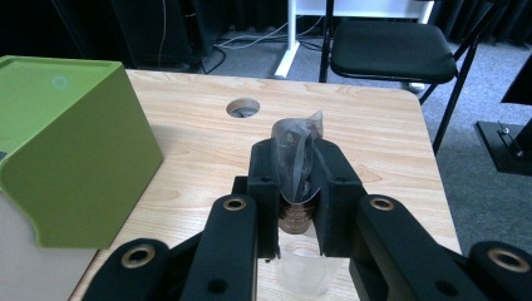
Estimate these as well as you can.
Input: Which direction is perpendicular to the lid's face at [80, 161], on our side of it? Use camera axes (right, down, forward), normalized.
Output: [0.98, 0.10, -0.16]
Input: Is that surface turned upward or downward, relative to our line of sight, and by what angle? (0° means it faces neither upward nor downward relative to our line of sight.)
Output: Down by 10°
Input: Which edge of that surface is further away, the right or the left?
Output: Right
